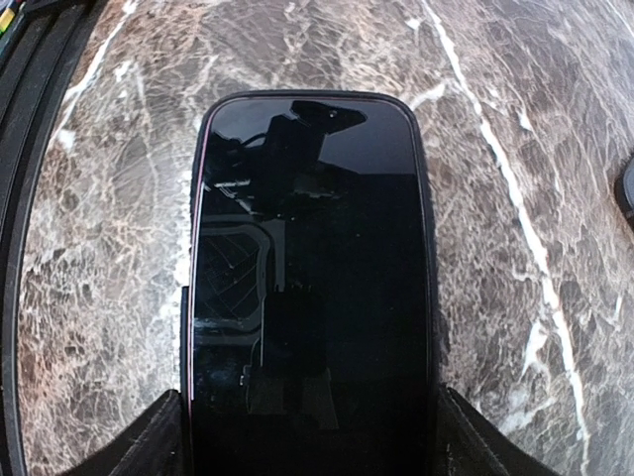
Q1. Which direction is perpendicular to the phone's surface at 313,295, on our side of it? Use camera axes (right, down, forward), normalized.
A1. [0.08, -0.26, -0.96]

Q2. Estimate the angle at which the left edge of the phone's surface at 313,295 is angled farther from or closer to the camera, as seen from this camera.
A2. Closer to the camera by 4 degrees

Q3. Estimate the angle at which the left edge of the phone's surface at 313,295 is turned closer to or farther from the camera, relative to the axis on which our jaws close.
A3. Closer to the camera by 3 degrees

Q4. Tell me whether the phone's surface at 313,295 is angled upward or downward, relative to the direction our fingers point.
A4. Upward

